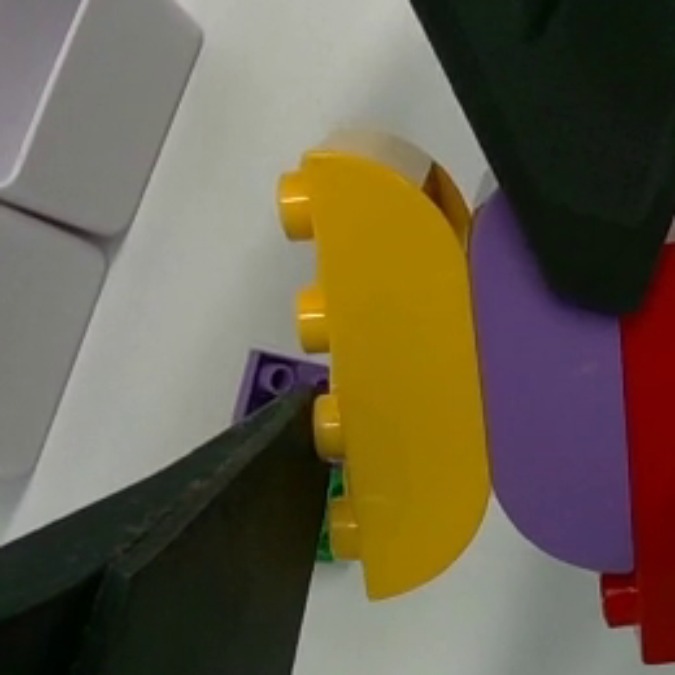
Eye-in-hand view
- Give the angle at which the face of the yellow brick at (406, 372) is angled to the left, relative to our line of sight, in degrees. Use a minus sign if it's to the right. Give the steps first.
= Normal (right, down, forward): x=-0.15, y=0.29, z=-0.95
Result: 5
